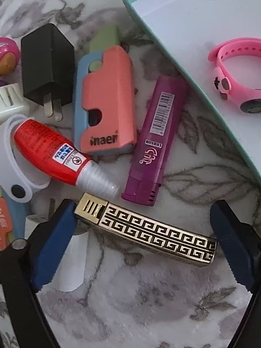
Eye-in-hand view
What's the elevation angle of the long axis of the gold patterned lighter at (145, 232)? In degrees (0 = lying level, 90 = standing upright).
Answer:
10°.
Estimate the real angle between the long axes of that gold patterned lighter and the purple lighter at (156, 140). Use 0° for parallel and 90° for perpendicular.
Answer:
85°.
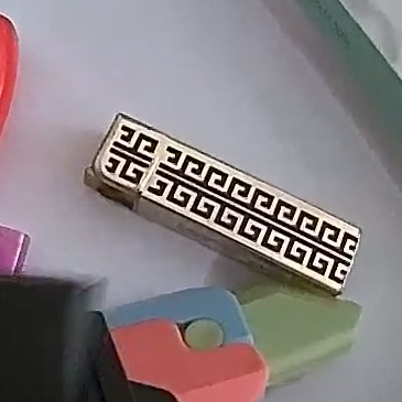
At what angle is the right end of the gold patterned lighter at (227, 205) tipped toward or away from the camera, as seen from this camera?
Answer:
3° away from the camera.
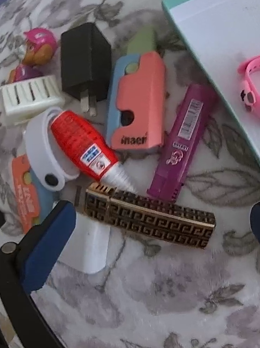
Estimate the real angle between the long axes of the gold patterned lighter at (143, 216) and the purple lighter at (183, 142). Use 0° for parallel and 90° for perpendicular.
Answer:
82°.
